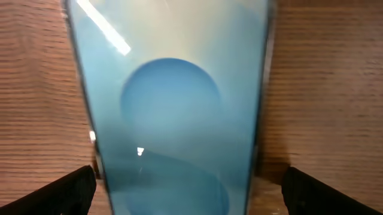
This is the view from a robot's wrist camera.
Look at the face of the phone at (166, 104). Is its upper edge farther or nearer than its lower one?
Nearer.
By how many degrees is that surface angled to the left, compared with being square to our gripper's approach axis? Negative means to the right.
2
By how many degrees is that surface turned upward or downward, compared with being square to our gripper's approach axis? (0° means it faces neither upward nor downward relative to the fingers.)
5° upward.
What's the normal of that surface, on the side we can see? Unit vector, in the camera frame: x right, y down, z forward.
[-0.03, 0.35, -0.94]
